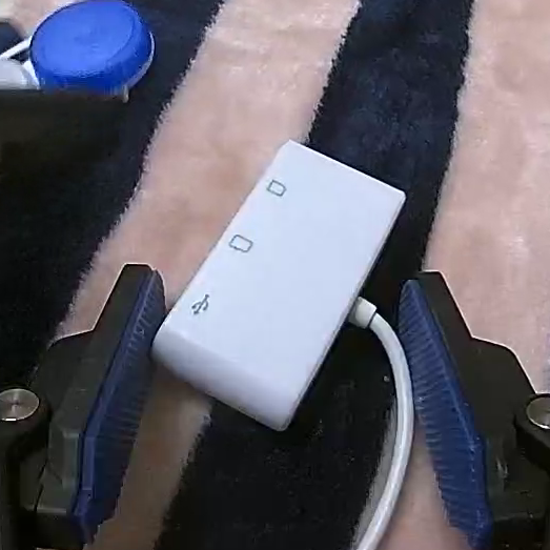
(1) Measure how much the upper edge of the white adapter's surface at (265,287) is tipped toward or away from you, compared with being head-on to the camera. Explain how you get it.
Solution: Normal (right, down, forward): (-0.01, -0.46, -0.89)
Result: 26 deg away
